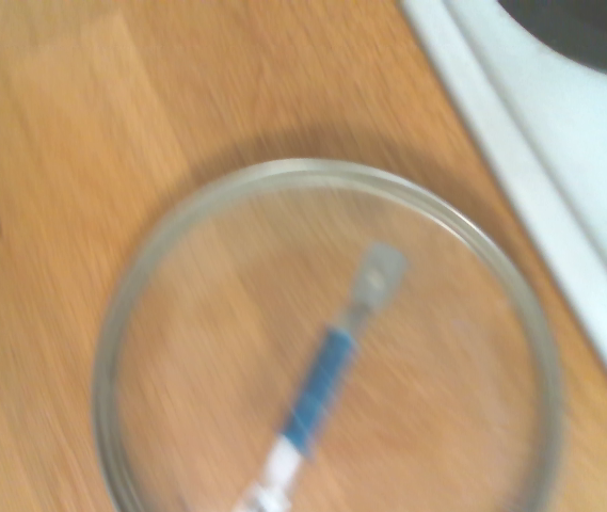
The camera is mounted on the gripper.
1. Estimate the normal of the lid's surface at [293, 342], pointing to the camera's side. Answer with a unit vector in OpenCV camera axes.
(-0.05, -0.12, -0.99)
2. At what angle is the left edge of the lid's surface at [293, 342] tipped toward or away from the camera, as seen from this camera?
Away by 3°.
